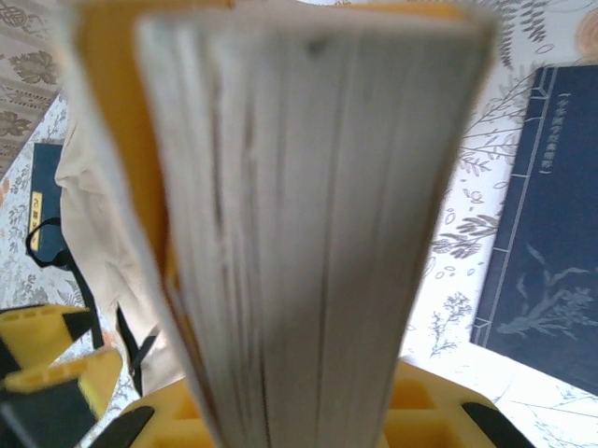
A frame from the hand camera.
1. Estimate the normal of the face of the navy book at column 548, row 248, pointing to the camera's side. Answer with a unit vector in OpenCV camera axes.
x=-0.69, y=-0.03, z=-0.72
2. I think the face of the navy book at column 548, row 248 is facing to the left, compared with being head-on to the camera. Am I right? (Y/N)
Y
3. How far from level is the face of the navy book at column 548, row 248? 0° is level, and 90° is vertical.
12 degrees
